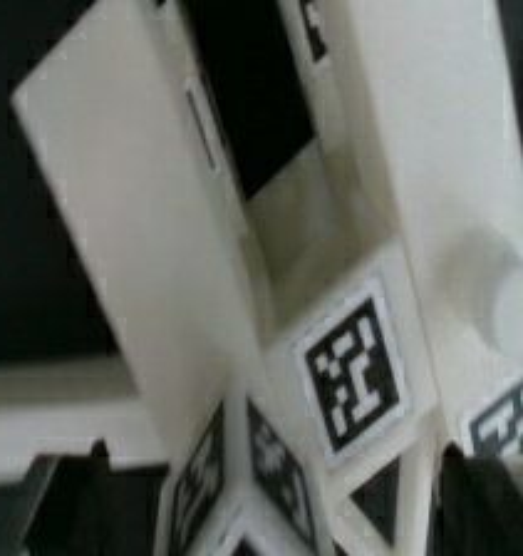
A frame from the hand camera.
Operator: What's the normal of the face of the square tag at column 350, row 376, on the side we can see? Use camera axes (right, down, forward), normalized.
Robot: (0.08, 0.33, -0.94)
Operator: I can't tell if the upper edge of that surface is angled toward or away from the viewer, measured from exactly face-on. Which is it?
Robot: Toward.
